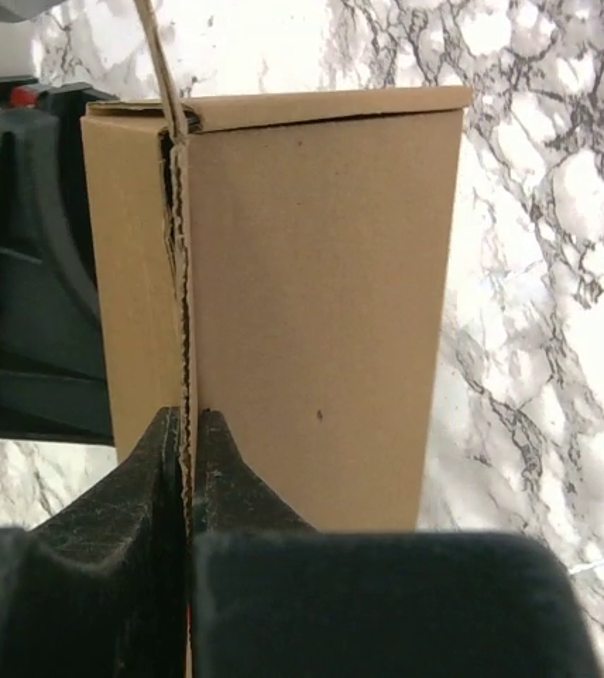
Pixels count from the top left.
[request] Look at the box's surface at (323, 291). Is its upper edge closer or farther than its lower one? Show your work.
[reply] Normal (right, down, forward): x=0.71, y=0.23, z=-0.67
Result: Closer.
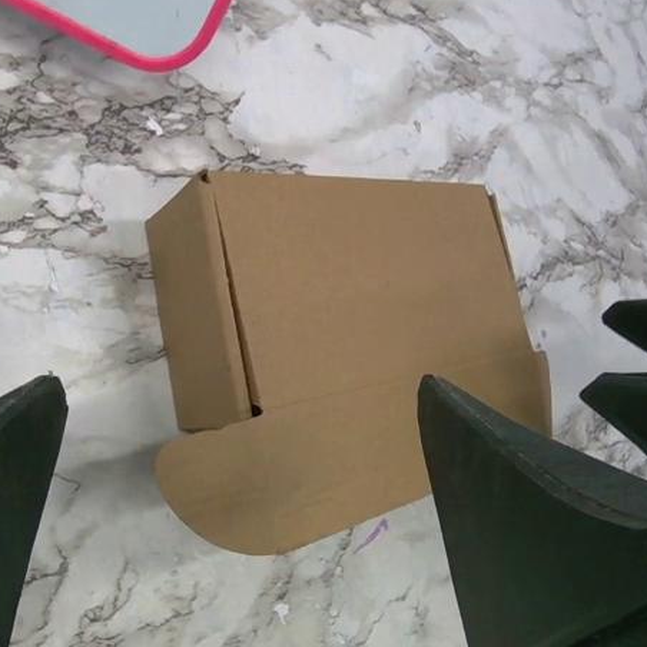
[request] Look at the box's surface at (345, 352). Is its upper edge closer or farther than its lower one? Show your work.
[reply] Normal (right, down, forward): x=0.62, y=-0.20, z=-0.76
Result: Farther.
